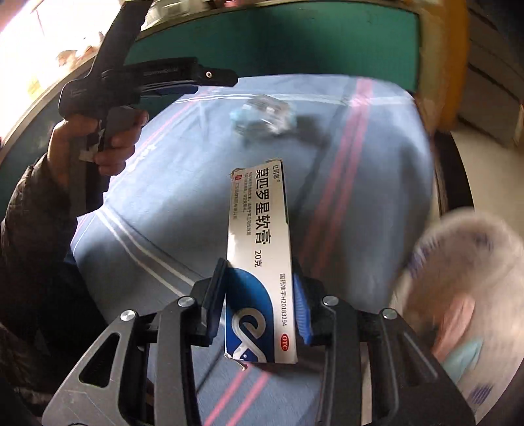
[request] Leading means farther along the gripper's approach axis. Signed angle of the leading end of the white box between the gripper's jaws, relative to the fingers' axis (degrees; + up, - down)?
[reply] 47
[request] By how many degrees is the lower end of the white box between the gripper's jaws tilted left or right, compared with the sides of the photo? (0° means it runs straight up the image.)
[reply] Left by 1 degree
